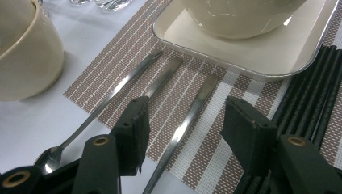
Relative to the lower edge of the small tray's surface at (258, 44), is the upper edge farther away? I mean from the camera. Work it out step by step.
Normal (right, down, forward): x=-0.24, y=-0.46, z=-0.85
Result: Yes.
